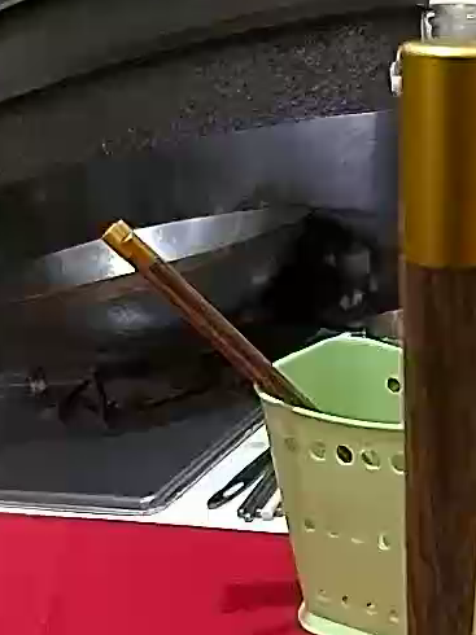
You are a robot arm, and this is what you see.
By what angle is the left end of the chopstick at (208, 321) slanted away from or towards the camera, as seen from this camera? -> Towards the camera by 14 degrees.
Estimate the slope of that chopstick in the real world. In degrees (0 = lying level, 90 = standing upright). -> 56 degrees.
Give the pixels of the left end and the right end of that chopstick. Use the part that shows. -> (109, 225) and (307, 417)
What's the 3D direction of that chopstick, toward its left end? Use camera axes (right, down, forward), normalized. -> x=-0.68, y=-0.68, z=-0.25
